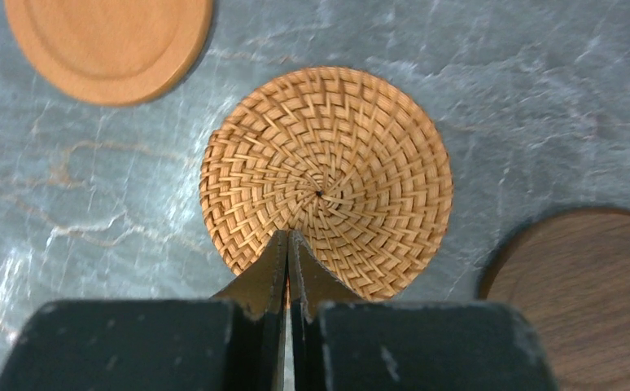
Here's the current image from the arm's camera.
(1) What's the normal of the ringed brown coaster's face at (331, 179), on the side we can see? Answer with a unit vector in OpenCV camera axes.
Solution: x=-0.03, y=0.14, z=-0.99
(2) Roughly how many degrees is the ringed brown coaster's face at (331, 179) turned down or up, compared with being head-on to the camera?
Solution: Down by 6 degrees.
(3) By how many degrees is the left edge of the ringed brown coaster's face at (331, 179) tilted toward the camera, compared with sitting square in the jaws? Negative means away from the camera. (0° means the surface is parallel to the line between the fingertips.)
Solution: -5
